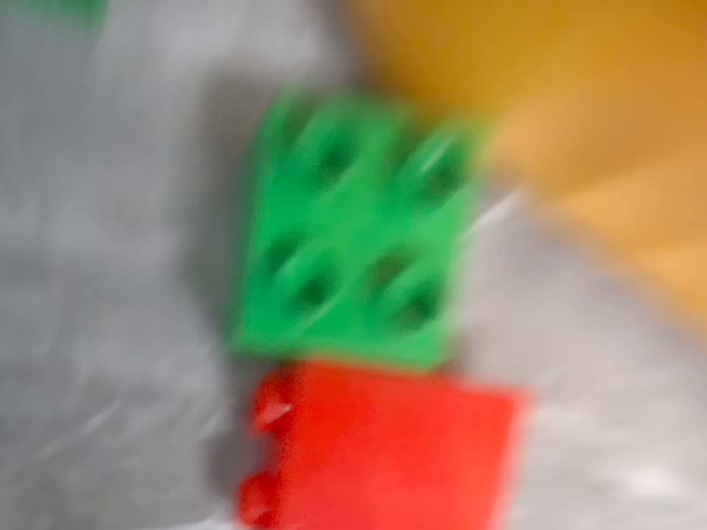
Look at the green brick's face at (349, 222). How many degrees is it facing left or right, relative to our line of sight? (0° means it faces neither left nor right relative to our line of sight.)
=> Right by 19°.
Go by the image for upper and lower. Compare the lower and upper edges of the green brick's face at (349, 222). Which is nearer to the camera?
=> Lower.
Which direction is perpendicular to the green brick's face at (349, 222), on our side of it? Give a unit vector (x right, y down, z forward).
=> x=0.33, y=-0.16, z=-0.93
